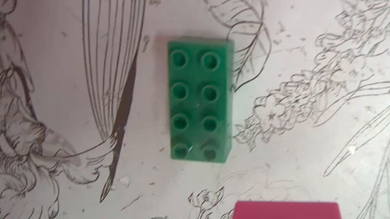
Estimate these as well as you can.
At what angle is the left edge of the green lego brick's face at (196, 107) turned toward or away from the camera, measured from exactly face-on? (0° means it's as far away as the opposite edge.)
Away by 16 degrees
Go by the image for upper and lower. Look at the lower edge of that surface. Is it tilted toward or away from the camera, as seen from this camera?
Away
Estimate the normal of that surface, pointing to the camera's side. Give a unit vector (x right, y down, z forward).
[-0.27, 0.29, -0.92]
